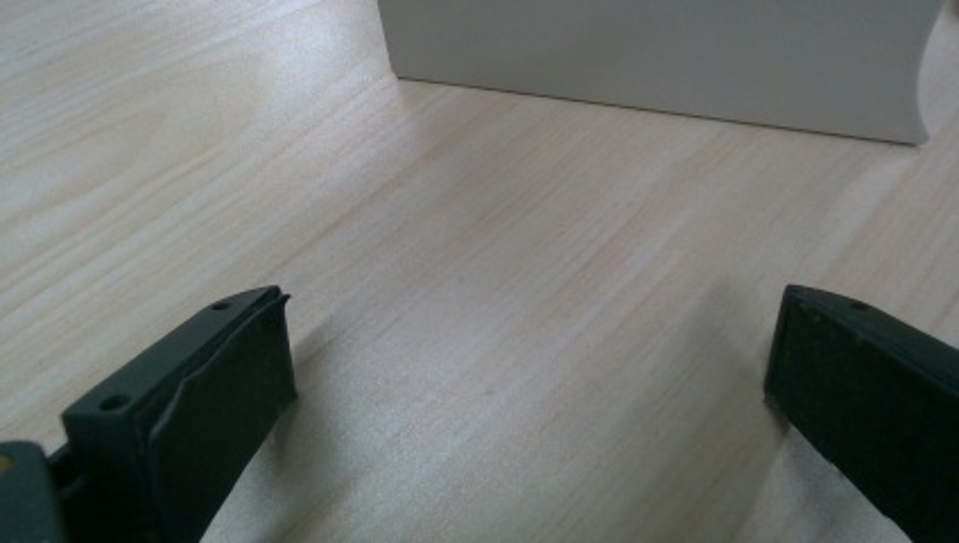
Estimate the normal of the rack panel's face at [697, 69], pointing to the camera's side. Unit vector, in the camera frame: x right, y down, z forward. [-0.19, 0.83, -0.52]
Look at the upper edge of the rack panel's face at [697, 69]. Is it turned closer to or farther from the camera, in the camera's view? closer
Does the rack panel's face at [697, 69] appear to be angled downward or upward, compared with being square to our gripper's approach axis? down
